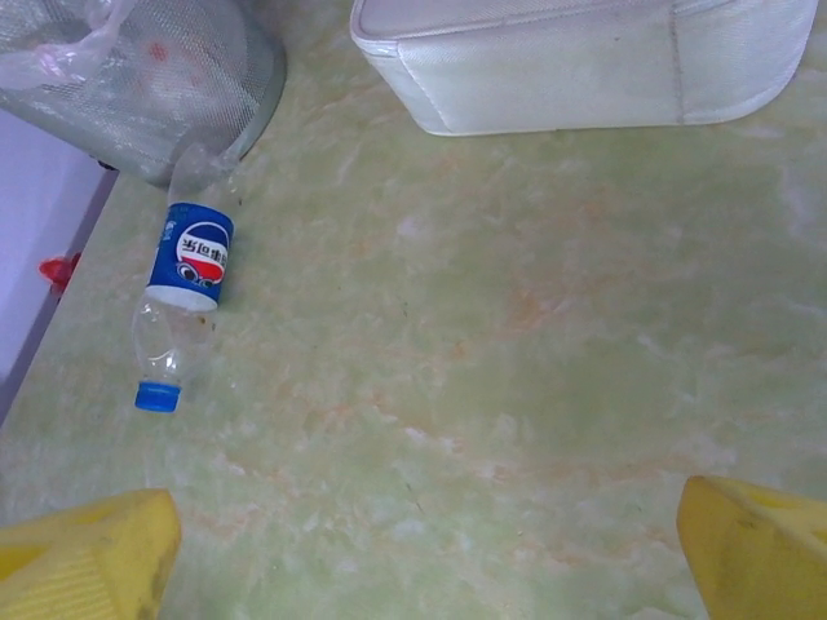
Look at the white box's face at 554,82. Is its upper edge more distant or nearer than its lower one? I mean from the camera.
nearer

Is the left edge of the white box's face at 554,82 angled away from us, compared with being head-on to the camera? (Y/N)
Y

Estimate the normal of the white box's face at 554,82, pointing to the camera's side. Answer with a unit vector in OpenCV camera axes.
[-0.31, 0.93, -0.18]

